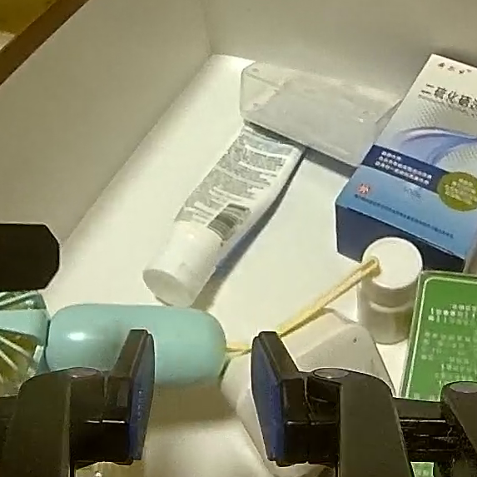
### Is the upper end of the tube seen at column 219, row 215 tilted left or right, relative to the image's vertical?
Right.

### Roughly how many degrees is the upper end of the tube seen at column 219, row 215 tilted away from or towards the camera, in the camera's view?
Away by 40°.

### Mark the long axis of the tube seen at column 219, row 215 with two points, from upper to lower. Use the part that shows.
column 282, row 131 and column 156, row 298

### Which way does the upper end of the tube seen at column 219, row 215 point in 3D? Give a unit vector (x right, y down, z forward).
[0.45, -0.64, 0.62]

